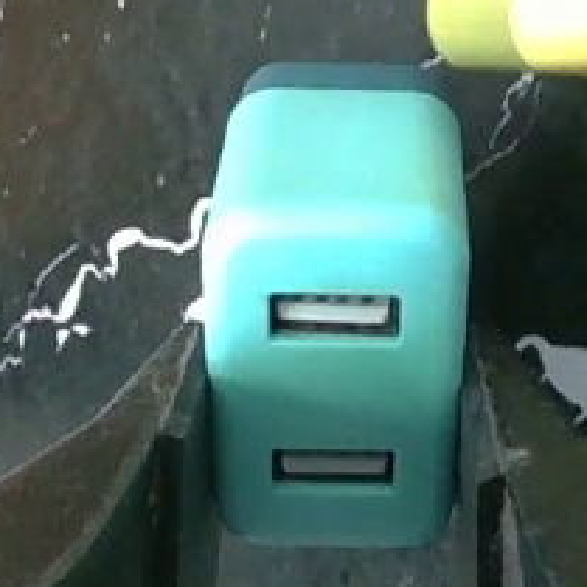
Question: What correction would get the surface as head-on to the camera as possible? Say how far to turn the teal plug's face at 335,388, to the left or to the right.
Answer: turn it 3 degrees to the right

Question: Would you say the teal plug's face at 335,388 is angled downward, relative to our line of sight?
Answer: yes

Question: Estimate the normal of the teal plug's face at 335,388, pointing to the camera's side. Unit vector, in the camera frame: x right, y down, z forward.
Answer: (-0.07, 0.39, -0.92)

